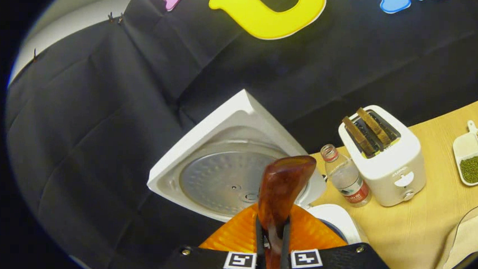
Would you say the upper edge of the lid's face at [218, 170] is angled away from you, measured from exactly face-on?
no

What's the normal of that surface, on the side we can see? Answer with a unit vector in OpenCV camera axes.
(0.05, 0.59, -0.81)

